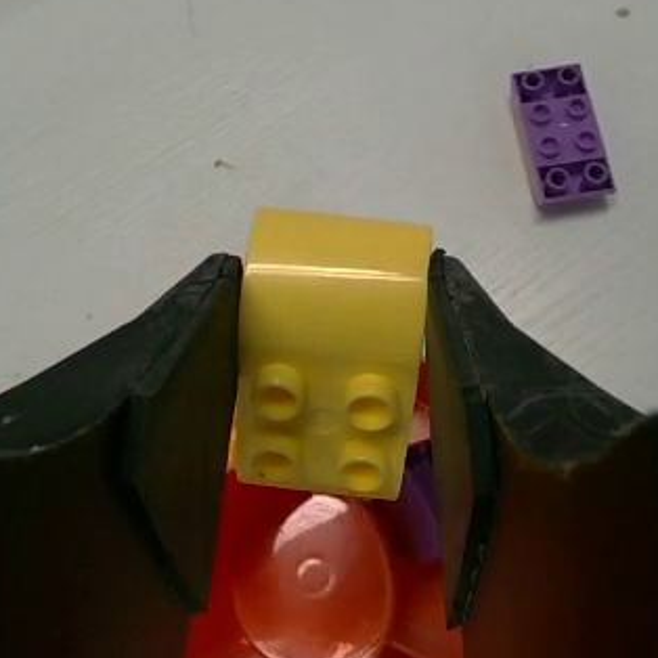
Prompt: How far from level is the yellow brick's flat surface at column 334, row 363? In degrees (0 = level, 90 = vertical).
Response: 48°

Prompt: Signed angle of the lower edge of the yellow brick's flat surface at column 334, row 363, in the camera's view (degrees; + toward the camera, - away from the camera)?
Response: -36

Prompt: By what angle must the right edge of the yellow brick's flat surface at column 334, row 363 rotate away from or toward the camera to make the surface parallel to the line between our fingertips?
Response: 0°

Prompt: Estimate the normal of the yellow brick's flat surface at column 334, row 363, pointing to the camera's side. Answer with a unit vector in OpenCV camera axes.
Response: x=-0.05, y=0.55, z=-0.83

